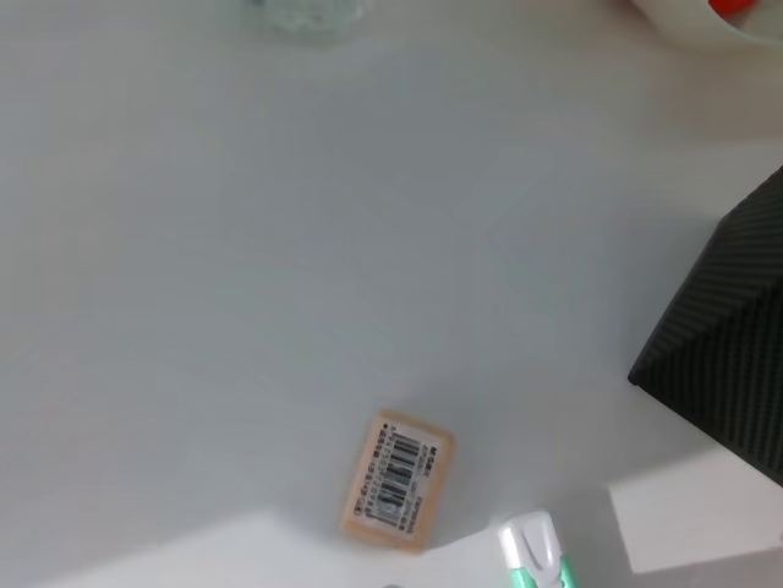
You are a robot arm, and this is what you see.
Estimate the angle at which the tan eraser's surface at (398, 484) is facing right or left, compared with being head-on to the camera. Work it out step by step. Normal (right, down, forward): (0.13, -0.38, -0.92)
Result: 8° right.
